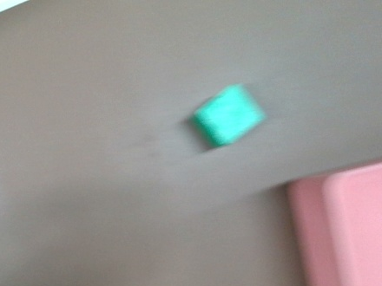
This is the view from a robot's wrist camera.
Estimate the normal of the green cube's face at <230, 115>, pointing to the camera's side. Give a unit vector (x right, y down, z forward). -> x=0.14, y=-0.03, z=-0.99
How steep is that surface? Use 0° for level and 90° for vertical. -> 3°
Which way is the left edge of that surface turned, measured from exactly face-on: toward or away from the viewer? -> Toward the viewer
